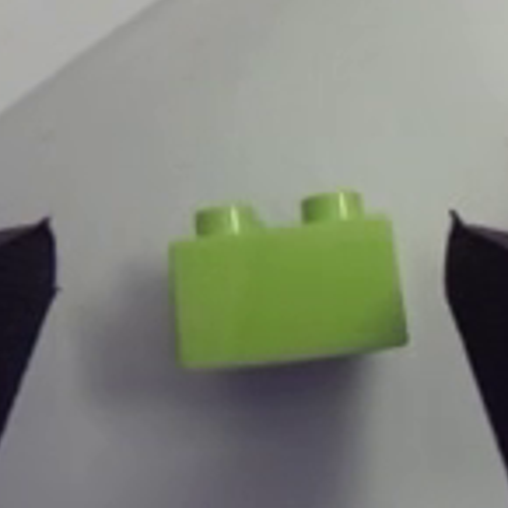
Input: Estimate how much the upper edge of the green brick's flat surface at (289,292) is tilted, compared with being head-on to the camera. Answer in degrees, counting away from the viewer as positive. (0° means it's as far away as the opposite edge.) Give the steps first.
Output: Normal (right, down, forward): [-0.08, -0.05, -1.00]
Result: 0
